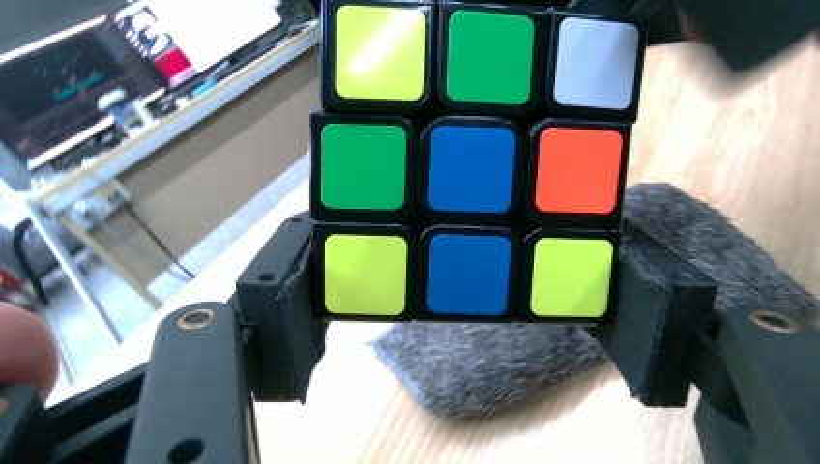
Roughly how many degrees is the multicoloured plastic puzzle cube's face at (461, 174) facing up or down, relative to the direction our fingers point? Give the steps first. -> Normal (right, down, forward): x=0.00, y=0.14, z=-0.99
Fingers: x=0.00, y=-0.30, z=0.95
Result: 9° up
